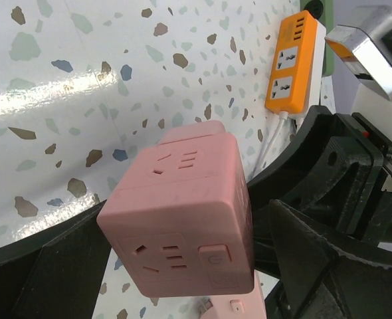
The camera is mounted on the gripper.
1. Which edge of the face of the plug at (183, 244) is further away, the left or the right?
left
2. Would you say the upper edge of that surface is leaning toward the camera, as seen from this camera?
yes
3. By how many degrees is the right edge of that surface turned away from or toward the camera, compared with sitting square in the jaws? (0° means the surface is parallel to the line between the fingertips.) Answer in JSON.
{"direction": "toward", "degrees": 7}
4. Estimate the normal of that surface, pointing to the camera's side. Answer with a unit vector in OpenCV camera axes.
(-0.15, 0.49, -0.86)
